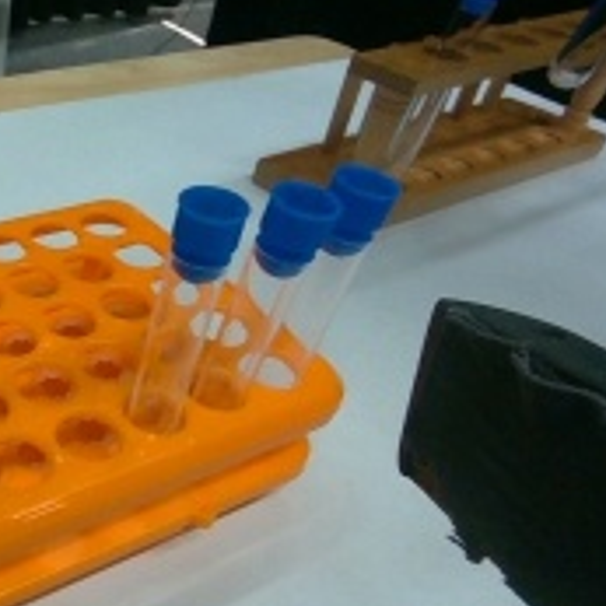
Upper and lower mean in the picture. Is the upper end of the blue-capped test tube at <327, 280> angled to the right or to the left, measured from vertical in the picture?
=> to the right
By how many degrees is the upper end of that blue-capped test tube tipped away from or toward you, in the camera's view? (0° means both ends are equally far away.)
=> toward me by 33 deg
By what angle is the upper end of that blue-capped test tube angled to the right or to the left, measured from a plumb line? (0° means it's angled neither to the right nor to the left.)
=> to the right by 3 deg
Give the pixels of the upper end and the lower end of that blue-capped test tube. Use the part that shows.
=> <381, 171> and <275, 384>
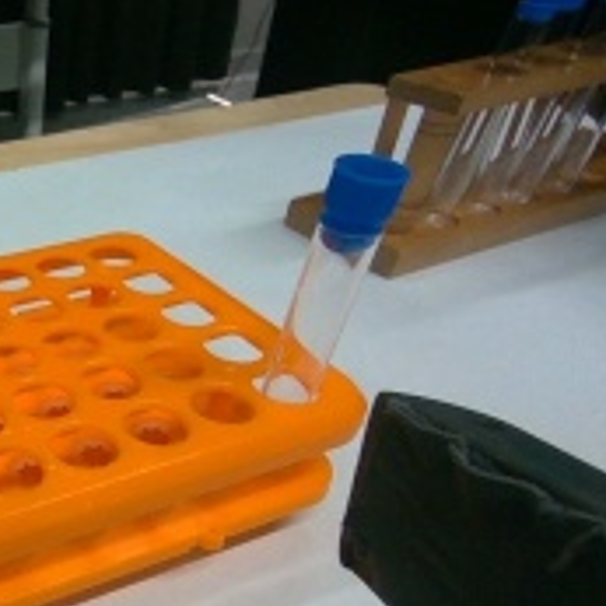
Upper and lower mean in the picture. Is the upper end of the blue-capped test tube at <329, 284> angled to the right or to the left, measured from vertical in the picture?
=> to the right
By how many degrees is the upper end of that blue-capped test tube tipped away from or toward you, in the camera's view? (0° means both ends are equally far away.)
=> toward me by 31 deg
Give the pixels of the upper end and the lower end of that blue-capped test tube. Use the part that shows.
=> <377, 155> and <285, 402>
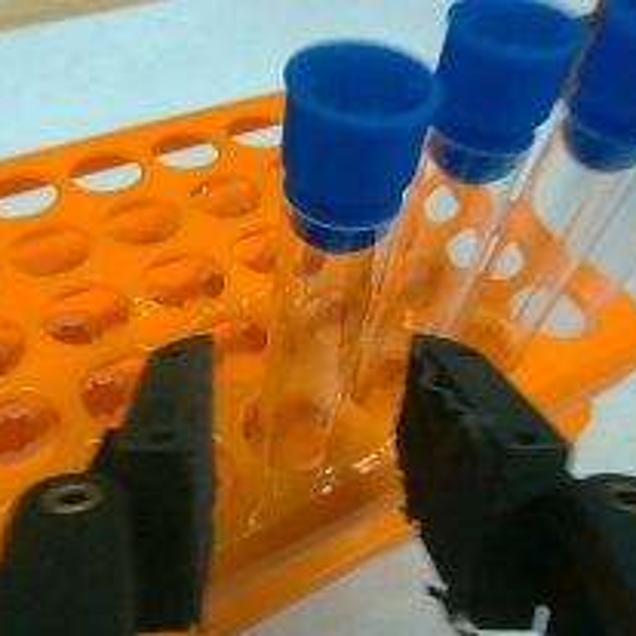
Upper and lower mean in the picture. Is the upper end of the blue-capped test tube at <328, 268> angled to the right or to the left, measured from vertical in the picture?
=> to the right
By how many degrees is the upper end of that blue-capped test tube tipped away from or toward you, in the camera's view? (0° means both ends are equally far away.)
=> toward me by 52 deg
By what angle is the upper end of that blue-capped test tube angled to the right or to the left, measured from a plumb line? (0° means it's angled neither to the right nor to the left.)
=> to the right by 1 deg
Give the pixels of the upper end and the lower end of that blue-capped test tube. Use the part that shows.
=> <374, 44> and <286, 470>
